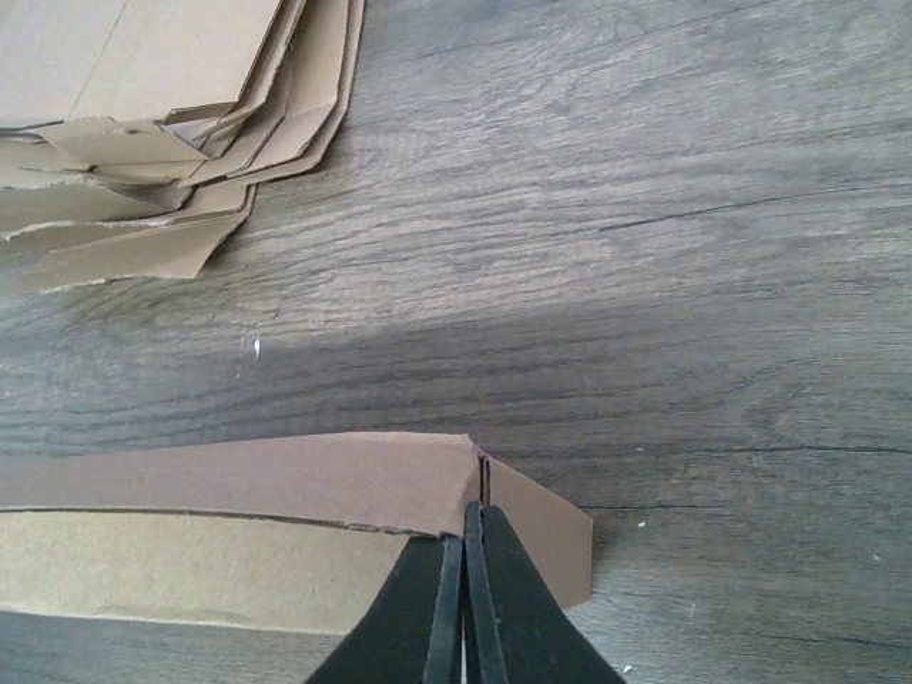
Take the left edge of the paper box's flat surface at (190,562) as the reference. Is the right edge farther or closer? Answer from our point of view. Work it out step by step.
Normal (right, down, forward): x=-0.30, y=-0.11, z=-0.95
Result: Closer
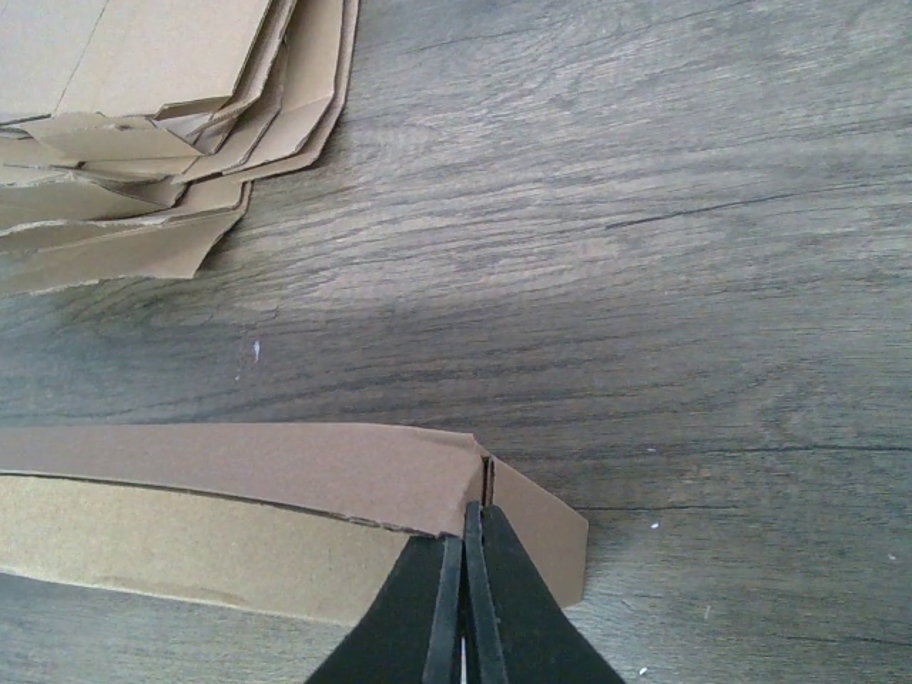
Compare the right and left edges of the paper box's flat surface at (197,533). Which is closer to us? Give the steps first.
Normal (right, down, forward): x=-0.36, y=-0.20, z=-0.91
Result: The right edge
